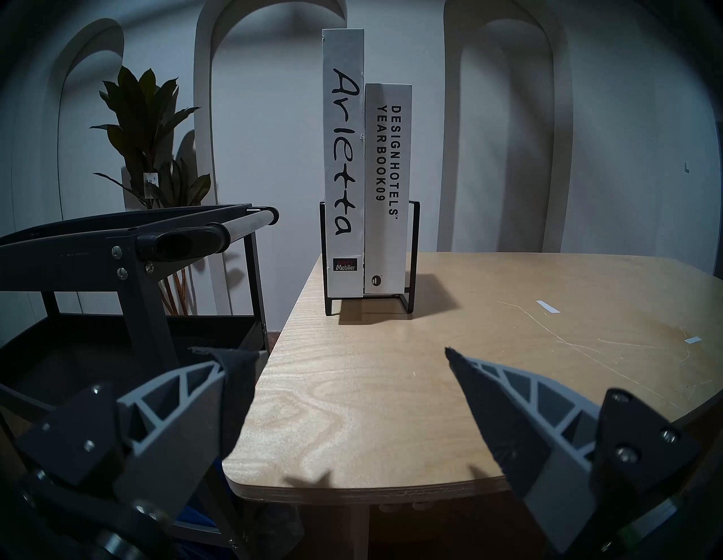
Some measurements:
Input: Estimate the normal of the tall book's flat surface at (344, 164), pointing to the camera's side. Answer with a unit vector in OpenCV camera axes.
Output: (0.04, 0.30, -0.95)
